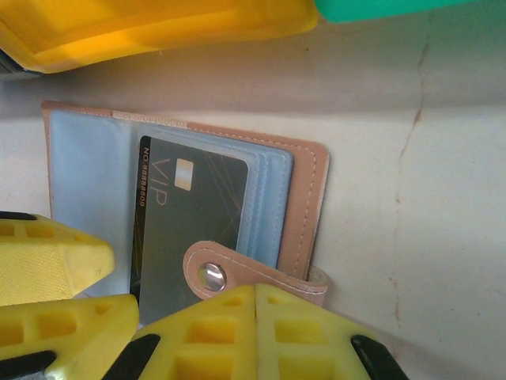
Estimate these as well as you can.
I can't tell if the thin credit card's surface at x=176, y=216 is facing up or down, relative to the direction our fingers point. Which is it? Up
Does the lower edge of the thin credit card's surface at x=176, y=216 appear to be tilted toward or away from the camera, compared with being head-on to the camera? Away
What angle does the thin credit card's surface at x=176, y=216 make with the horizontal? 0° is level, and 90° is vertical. 1 deg
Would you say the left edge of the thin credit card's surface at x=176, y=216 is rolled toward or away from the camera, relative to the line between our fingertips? Away
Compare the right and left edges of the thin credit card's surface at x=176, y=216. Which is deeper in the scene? Left
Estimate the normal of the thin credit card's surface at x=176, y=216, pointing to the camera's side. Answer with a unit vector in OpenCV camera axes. (-0.52, 0.12, -0.85)
